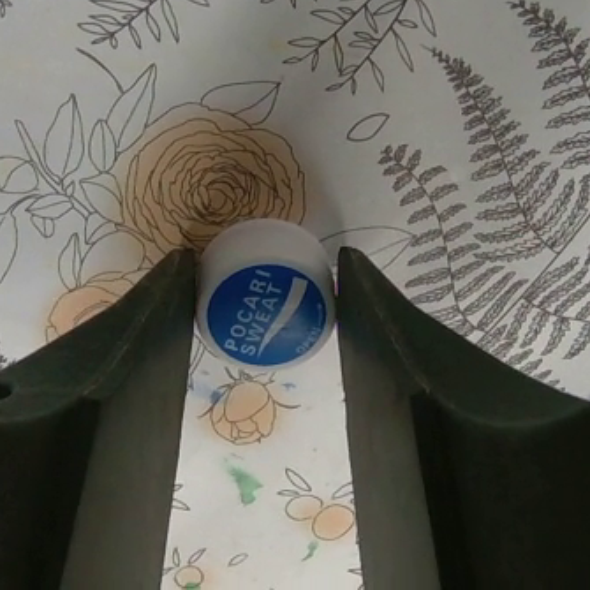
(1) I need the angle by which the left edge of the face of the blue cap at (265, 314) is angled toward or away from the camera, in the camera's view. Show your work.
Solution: Normal (right, down, forward): x=0.08, y=0.53, z=-0.84
Result: Toward the camera by 3 degrees
